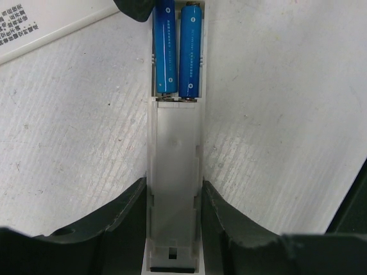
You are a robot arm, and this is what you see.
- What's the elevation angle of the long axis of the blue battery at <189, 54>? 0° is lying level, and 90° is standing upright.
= 2°.
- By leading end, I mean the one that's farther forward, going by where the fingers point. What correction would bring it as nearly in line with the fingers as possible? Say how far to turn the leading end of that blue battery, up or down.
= Turn it 45° down.
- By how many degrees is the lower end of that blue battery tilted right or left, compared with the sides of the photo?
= 3° left.
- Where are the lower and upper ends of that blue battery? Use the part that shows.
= <187, 98> and <192, 4>
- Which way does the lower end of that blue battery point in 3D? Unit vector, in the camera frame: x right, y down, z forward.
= x=-0.05, y=1.00, z=0.02
